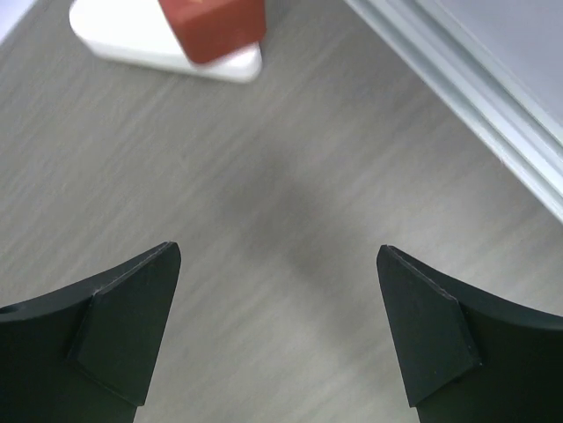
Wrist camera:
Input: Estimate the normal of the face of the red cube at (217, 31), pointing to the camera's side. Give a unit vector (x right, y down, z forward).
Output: (0.41, 0.91, -0.10)
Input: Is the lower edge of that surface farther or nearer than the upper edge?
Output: Farther.
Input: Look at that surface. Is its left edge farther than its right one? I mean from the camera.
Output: No.
